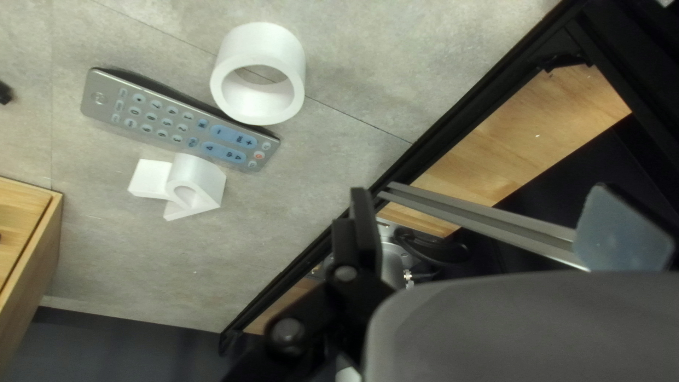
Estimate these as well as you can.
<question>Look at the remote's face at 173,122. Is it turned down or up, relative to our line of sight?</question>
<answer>Down.</answer>
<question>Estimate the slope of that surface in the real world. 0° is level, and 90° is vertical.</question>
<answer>4°.</answer>
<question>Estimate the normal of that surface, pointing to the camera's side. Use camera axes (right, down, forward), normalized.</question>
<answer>(0.09, 0.79, -0.60)</answer>
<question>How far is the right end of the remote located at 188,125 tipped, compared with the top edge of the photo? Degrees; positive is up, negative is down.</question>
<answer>-21</answer>
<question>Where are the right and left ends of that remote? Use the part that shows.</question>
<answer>274,158 and 83,84</answer>
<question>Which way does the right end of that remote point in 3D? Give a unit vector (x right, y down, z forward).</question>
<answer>(0.81, 0.30, 0.50)</answer>
